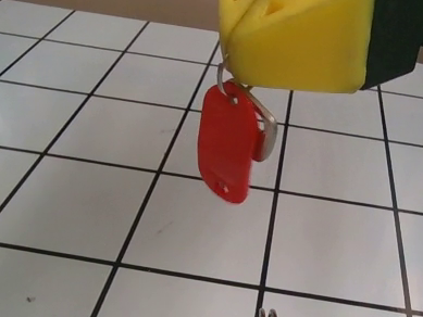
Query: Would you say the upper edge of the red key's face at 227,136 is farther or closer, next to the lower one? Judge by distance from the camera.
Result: Closer
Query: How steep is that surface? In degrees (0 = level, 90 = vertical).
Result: 79°
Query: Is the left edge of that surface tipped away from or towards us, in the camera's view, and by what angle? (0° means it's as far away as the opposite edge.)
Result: 45° away
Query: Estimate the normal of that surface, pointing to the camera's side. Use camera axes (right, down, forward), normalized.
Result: [-0.71, 0.25, -0.66]
